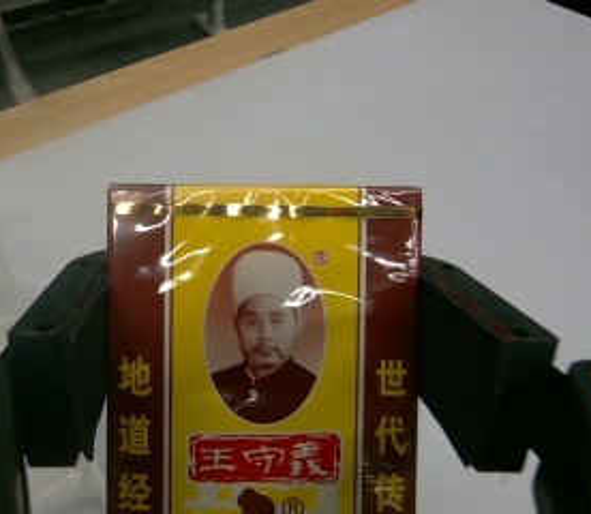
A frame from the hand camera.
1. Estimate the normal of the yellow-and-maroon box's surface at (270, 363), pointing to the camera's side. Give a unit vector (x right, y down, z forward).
[0.16, -0.02, -0.99]
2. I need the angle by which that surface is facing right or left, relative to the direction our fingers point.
left by 1 degree
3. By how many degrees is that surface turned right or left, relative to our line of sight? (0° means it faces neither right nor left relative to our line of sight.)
right by 6 degrees
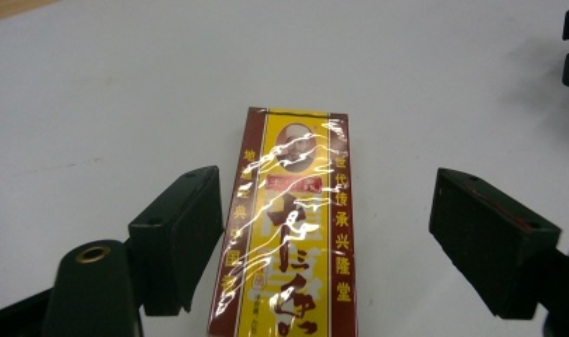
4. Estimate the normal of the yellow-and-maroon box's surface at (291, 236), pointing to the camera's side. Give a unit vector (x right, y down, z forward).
[0.01, -0.54, -0.84]
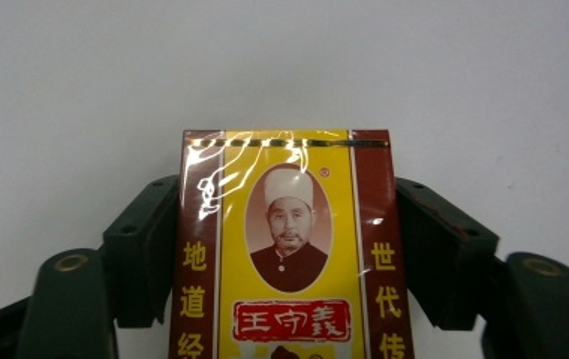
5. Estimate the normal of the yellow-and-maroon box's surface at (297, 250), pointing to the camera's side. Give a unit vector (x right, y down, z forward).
[0.08, -0.28, -0.96]
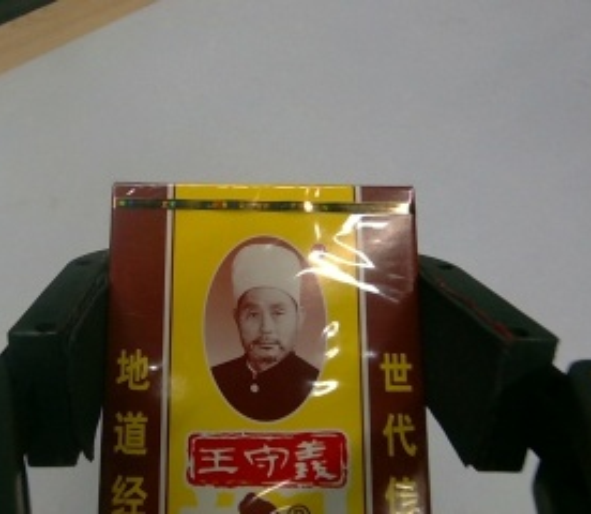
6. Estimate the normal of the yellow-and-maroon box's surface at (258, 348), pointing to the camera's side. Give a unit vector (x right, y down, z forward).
[0.17, -0.16, -0.97]
